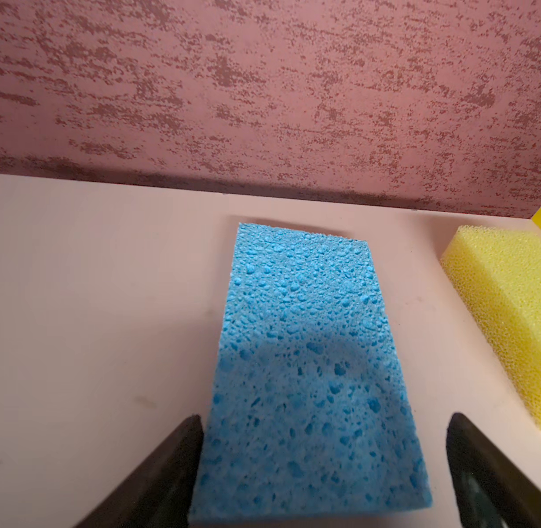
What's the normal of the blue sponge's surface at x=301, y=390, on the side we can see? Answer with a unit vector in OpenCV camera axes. [0.13, -0.72, -0.68]
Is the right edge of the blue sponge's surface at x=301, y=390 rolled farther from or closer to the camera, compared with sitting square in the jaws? Farther
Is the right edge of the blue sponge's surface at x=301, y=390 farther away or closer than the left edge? Farther away
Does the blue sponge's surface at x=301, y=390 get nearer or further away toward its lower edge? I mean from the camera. Nearer
